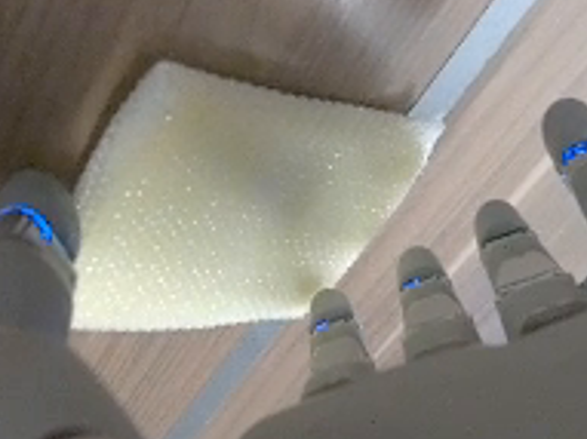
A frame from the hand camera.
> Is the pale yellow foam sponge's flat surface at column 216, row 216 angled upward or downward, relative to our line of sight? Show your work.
Normal (right, down, forward): x=0.52, y=0.60, z=-0.60
Result: down
